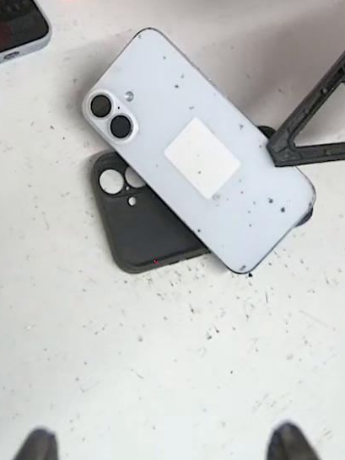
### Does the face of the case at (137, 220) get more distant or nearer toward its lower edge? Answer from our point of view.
Nearer

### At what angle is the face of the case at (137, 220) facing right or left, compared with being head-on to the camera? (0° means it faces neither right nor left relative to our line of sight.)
Right by 15°

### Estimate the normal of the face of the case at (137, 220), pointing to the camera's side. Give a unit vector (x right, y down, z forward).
x=0.30, y=-0.37, z=-0.88

